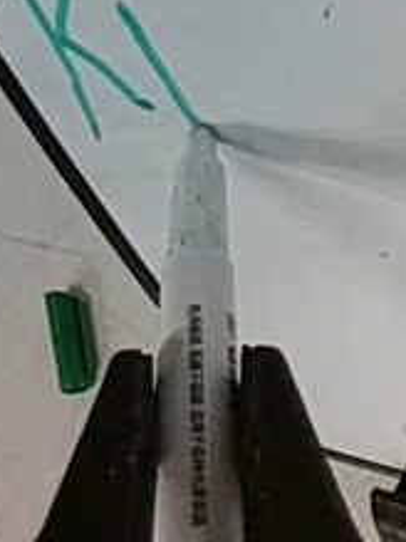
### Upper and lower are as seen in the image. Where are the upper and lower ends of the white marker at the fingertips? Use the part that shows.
x=197, y=127 and x=198, y=541

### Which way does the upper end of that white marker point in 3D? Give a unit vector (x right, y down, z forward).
x=0.00, y=-0.69, z=0.72

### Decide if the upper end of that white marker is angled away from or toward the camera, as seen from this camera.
Away.

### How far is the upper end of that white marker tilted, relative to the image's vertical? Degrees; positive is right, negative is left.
0

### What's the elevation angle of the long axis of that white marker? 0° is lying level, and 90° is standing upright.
25 deg.

